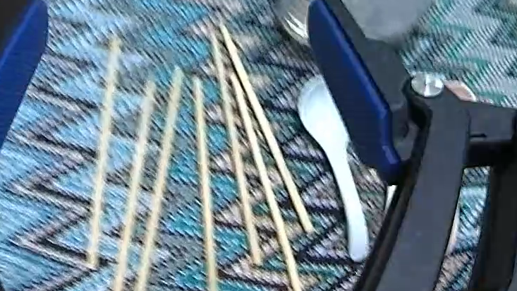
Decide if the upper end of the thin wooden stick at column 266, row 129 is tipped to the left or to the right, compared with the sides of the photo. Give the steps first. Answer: Ends: upper column 221, row 23; lower column 311, row 232
Result: To the left
